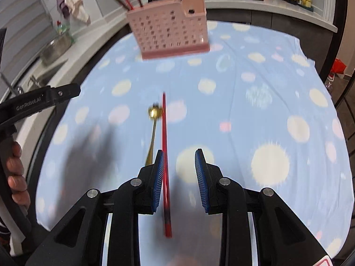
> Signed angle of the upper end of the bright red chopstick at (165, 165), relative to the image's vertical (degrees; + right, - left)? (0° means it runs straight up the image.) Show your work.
Ends: upper (164, 92); lower (169, 237)
Result: -2
